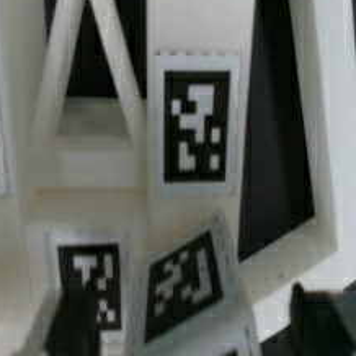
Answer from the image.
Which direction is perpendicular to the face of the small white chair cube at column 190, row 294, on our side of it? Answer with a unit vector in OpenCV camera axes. x=-0.33, y=-0.88, z=-0.33
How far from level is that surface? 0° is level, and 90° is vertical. 87 degrees
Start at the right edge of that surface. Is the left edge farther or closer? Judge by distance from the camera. farther
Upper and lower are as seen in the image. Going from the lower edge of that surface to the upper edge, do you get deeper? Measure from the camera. yep
